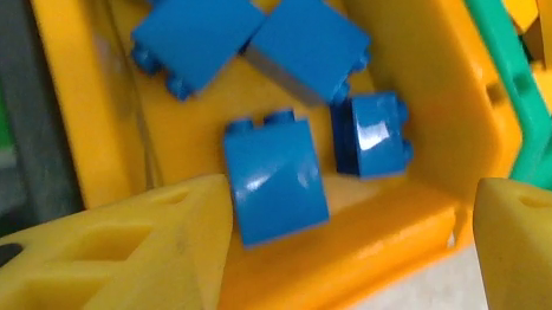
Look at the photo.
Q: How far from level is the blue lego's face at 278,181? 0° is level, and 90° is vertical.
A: 1 degree
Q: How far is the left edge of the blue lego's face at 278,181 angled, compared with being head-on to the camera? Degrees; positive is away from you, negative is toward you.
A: -10
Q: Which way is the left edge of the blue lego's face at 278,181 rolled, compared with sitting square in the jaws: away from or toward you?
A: toward me
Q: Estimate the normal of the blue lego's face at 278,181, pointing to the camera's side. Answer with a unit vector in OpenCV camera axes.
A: [0.17, 0.01, -0.99]
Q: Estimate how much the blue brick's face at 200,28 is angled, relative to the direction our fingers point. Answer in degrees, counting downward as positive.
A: -39
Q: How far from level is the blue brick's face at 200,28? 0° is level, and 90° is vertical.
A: 3 degrees
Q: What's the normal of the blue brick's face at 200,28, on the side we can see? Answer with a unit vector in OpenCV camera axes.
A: [0.19, 0.03, -0.98]
